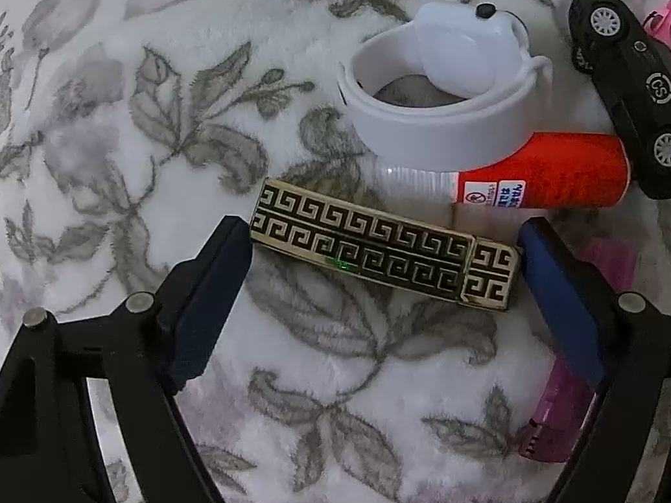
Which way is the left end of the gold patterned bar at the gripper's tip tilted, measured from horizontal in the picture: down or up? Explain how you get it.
Ends: left (255,207); right (515,281)
Result: Up
